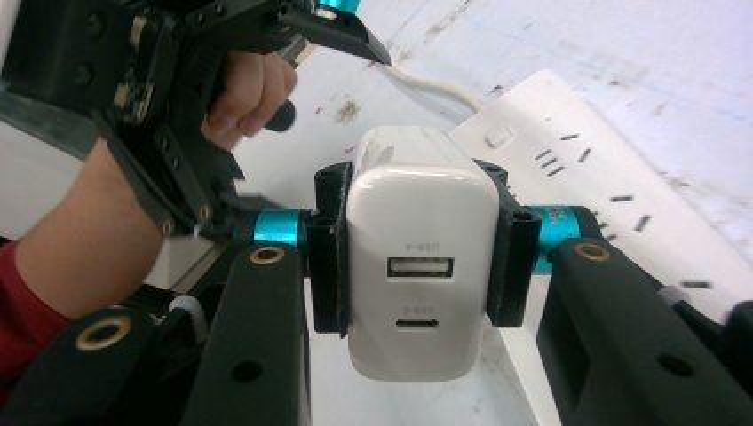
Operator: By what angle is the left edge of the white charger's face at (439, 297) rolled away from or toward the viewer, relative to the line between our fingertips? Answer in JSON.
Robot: {"direction": "away", "degrees": 2}
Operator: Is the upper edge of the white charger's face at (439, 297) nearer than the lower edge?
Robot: yep
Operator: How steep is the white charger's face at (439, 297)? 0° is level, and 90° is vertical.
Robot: 61 degrees
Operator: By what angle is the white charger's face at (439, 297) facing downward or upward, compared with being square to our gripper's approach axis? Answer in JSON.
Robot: {"direction": "down", "degrees": 2}
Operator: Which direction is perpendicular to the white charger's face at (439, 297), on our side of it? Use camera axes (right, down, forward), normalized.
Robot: x=-0.02, y=0.35, z=-0.94
